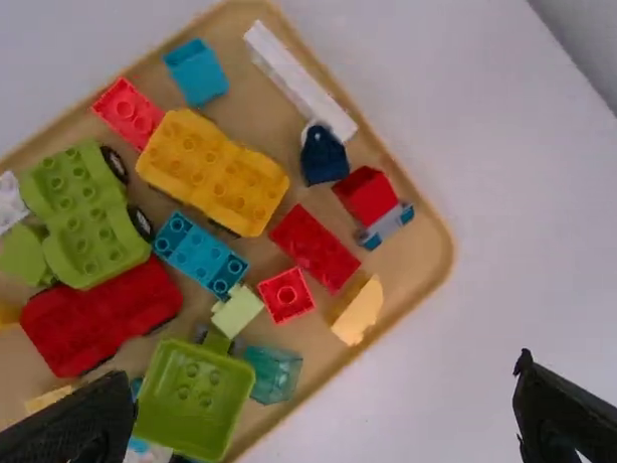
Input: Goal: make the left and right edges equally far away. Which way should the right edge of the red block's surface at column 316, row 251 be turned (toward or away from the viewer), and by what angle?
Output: turn it 6° toward the viewer
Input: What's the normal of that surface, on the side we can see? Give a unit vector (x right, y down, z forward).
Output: (0.08, -0.04, -1.00)
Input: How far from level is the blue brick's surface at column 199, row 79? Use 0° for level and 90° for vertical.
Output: 34°
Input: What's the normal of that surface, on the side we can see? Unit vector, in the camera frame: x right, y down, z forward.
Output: (0.32, 0.45, -0.83)
